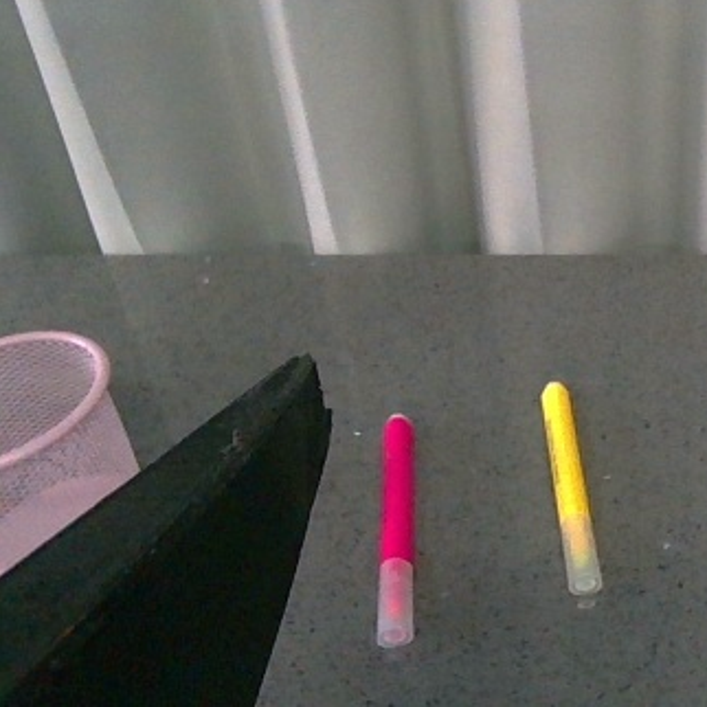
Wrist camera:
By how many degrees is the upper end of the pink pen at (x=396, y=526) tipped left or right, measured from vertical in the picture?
right by 1 degree
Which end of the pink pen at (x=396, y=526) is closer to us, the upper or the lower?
lower
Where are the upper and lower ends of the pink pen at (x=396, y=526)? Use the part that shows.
(x=399, y=415) and (x=394, y=646)
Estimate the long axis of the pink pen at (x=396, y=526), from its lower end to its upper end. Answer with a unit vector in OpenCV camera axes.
(0.04, -0.65, 0.76)
